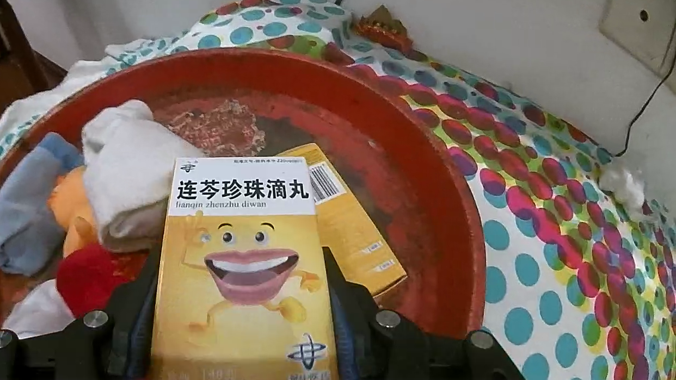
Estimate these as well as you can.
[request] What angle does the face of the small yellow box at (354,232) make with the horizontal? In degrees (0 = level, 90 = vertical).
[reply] 2 degrees
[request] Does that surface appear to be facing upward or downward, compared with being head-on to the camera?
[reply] upward
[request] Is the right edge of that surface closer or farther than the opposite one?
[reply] farther
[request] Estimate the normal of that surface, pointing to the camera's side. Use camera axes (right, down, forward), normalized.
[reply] [0.09, -0.58, -0.81]
